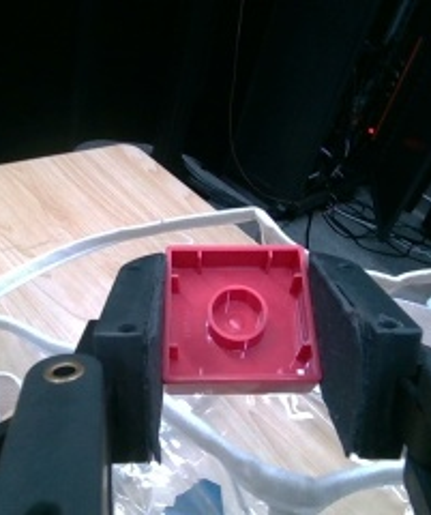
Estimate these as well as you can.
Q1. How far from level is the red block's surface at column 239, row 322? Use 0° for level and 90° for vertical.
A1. 24°

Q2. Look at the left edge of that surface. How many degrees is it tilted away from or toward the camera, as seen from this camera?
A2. Toward the camera by 7°

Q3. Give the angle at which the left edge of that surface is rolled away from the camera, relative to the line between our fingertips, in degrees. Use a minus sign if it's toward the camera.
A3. -1

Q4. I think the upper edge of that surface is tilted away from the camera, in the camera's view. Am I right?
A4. Yes

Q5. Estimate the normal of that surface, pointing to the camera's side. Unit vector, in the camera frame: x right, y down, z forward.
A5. x=0.06, y=-0.50, z=-0.86

